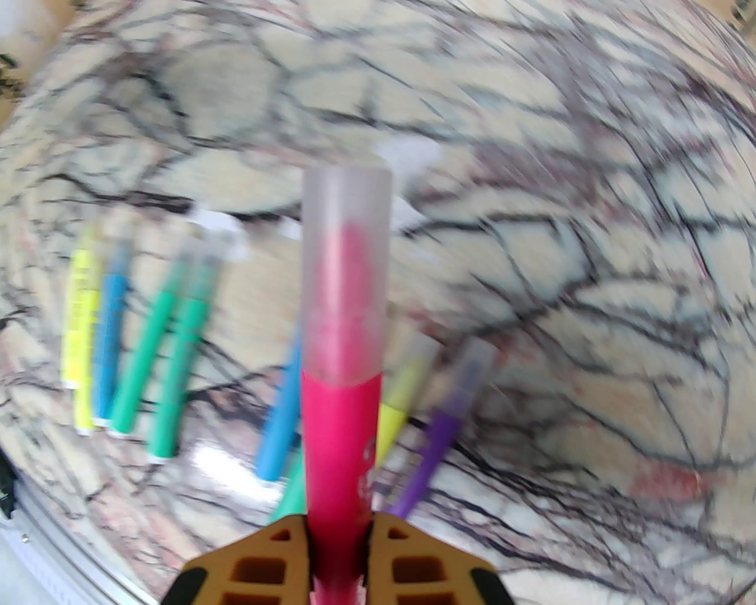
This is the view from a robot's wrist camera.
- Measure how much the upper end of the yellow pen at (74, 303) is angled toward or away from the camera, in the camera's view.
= Away by 7 degrees.
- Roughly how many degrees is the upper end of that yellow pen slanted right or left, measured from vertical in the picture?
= Right by 8 degrees.
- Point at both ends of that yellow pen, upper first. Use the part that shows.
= (89, 220) and (67, 388)
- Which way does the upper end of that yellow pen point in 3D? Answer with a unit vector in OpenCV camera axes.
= [0.02, -0.98, 0.20]
